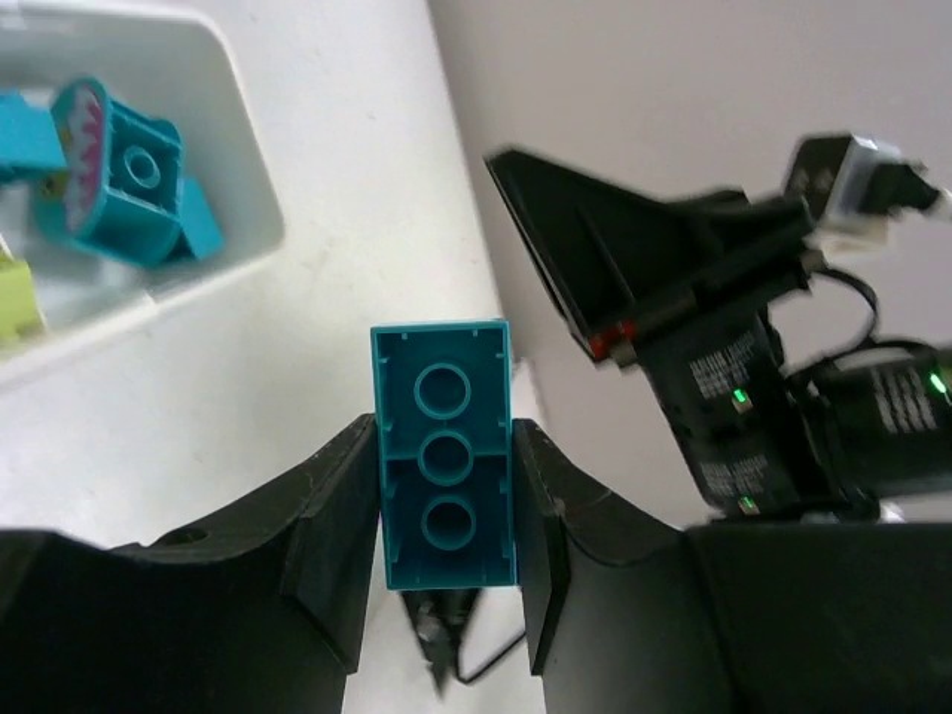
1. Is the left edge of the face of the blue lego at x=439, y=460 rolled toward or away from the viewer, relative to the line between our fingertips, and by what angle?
away by 1°
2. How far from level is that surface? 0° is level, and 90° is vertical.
69°
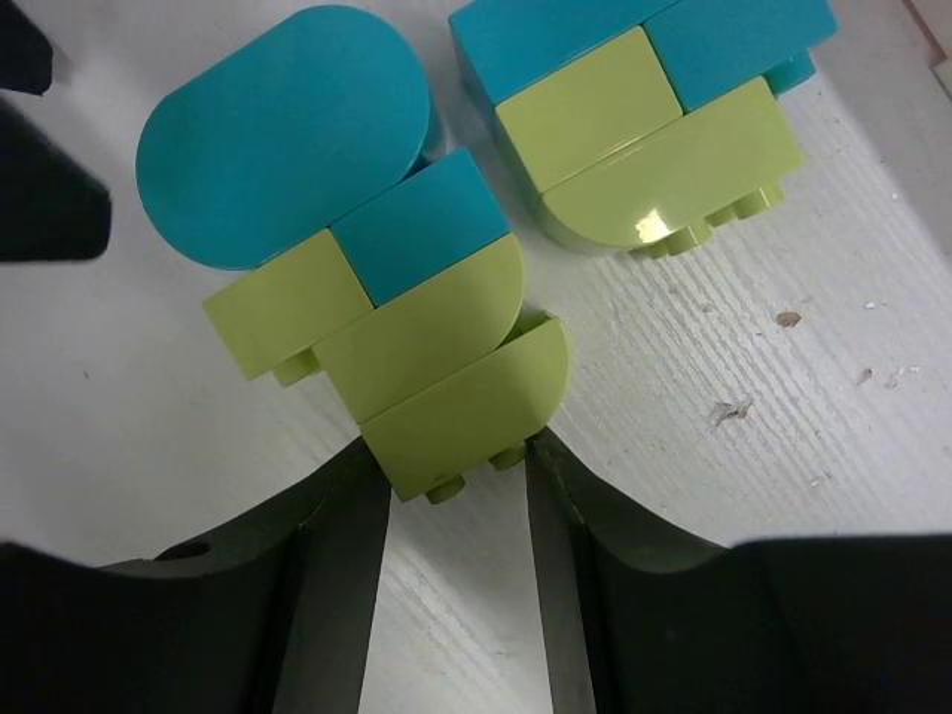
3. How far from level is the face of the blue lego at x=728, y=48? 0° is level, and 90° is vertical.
1°
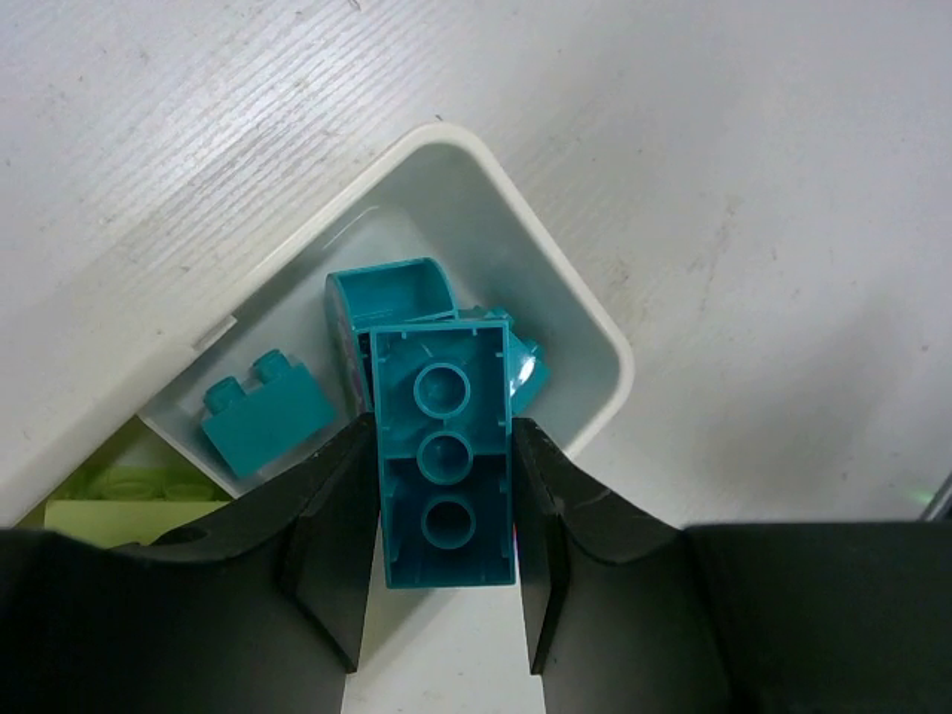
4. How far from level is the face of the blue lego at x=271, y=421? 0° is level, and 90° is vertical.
3°
